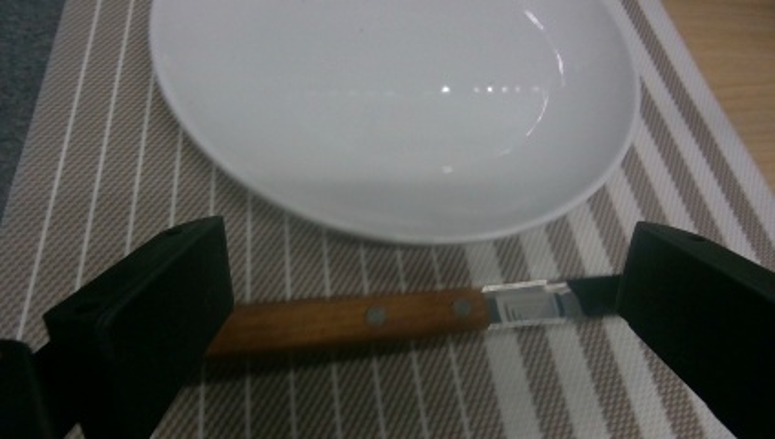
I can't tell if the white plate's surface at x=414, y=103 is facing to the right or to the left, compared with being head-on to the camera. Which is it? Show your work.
Normal (right, down, forward): [0.14, -0.42, -0.90]
Result: right
